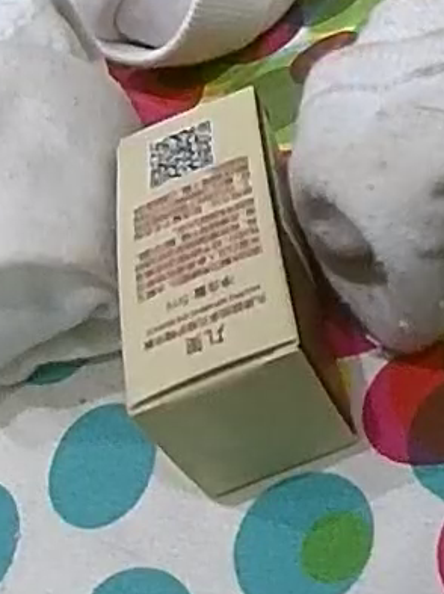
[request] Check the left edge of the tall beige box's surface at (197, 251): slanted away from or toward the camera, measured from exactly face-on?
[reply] Away from the camera
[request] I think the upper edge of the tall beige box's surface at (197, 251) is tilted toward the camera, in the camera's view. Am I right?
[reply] No
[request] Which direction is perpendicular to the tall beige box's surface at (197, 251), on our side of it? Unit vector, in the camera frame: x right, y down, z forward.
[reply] x=-0.41, y=-0.59, z=-0.70
